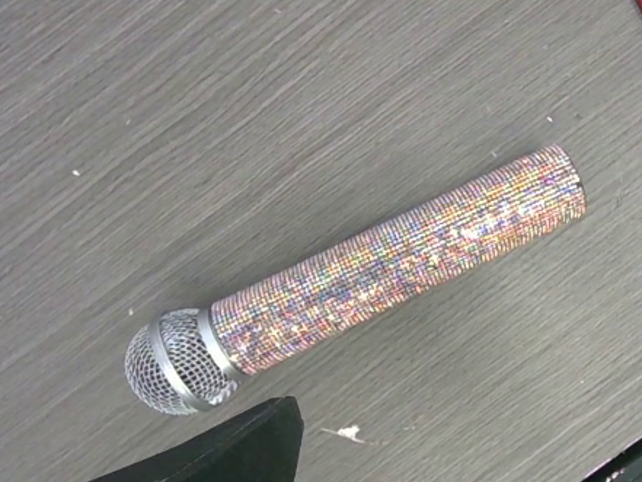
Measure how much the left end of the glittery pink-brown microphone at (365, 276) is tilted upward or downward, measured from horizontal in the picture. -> down by 26°
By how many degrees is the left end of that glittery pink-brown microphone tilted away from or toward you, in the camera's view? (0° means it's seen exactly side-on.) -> away by 5°
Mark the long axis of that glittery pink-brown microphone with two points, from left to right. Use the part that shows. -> (133, 391) and (577, 172)
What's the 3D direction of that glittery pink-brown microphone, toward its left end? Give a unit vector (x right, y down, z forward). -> x=-0.89, y=0.45, z=0.11
